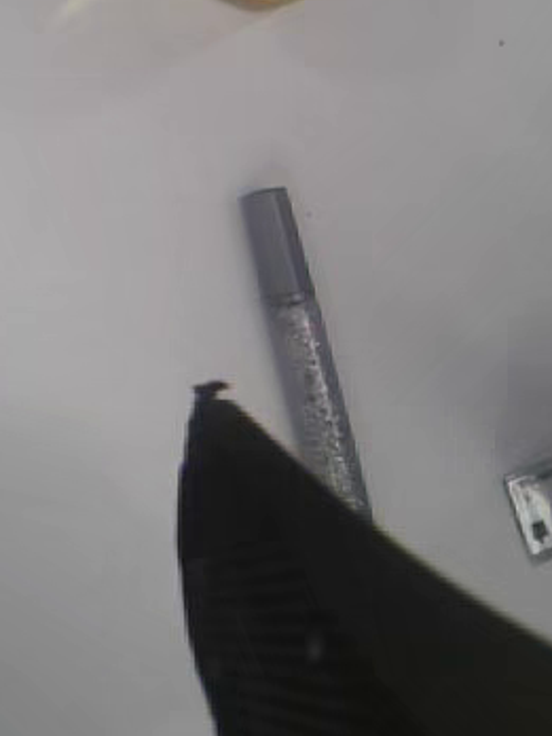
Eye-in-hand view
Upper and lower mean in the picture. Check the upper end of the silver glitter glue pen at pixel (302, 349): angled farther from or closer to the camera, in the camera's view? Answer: Closer
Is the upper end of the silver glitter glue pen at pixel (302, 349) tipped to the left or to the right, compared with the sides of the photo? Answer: Left
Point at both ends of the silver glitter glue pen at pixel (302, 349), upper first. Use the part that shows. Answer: (260, 190) and (347, 520)
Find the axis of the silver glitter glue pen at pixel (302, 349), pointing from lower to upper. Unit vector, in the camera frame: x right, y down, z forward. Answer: (-0.22, -0.96, -0.20)
